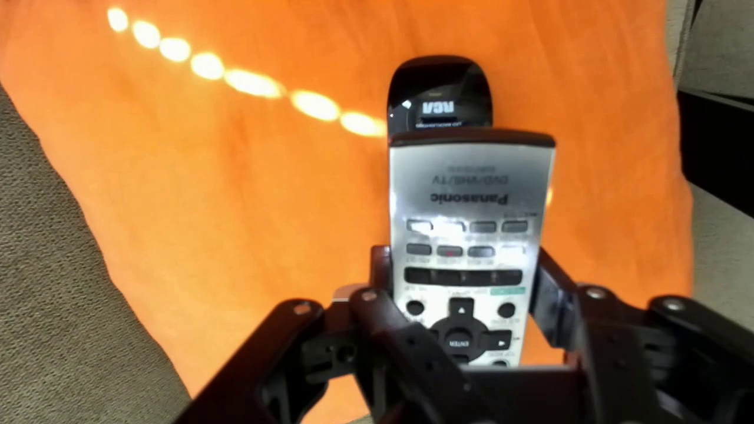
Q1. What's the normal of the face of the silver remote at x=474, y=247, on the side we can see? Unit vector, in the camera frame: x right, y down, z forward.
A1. [-0.04, 0.41, -0.91]

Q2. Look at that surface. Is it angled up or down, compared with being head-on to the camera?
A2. Down.

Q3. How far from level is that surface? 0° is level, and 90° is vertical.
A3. 2 degrees.

